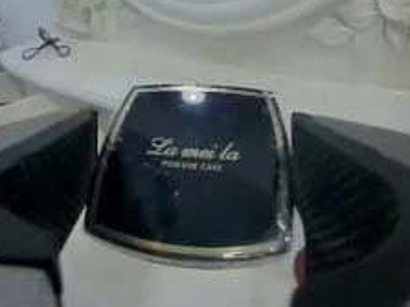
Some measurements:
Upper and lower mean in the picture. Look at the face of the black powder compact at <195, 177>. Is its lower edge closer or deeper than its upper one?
Closer.
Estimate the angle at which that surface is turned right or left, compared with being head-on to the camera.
Left by 1 degree.
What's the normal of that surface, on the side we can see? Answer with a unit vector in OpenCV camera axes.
x=0.00, y=-0.35, z=-0.94
